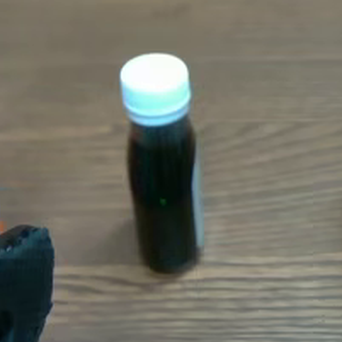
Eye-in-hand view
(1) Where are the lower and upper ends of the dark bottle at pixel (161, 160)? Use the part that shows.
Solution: (170, 273) and (153, 53)
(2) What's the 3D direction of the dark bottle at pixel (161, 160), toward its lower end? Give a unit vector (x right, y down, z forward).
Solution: x=0.08, y=0.84, z=0.54
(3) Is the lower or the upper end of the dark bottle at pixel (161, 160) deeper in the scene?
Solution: the lower end
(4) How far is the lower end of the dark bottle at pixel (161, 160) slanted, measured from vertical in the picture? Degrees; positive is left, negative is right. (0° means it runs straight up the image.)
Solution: -4
